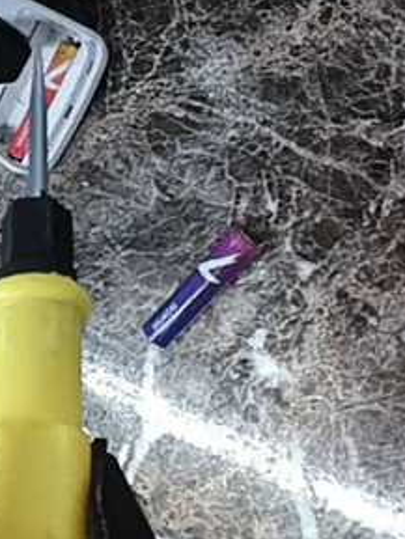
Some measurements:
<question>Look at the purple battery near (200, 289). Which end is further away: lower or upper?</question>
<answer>Lower</answer>
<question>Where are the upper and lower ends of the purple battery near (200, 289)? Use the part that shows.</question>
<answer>(248, 237) and (150, 340)</answer>
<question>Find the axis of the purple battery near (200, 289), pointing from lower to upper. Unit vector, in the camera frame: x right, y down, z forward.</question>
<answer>x=0.65, y=-0.69, z=-0.31</answer>
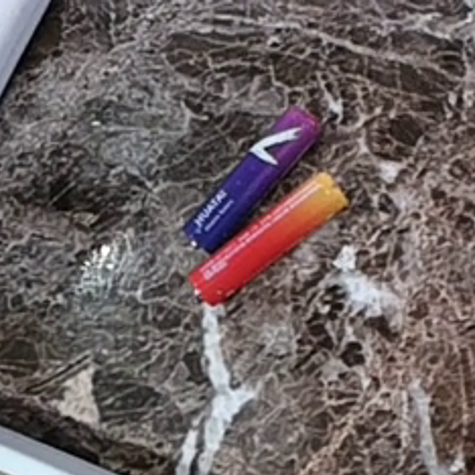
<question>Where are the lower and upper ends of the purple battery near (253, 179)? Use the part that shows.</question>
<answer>(196, 244) and (310, 114)</answer>
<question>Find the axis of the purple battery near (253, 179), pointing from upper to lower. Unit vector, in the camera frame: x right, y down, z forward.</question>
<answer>x=-0.66, y=0.75, z=-0.01</answer>
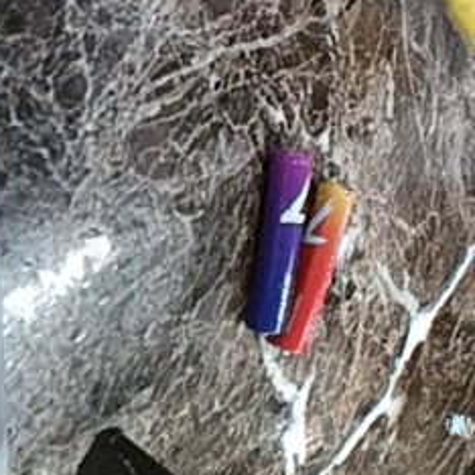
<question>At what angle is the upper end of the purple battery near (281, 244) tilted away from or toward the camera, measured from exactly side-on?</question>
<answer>Toward by 6 degrees</answer>
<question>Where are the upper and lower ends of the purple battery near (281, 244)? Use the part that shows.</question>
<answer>(291, 151) and (266, 336)</answer>
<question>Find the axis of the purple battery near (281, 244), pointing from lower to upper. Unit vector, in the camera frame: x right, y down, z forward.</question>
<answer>x=0.12, y=-0.99, z=-0.10</answer>
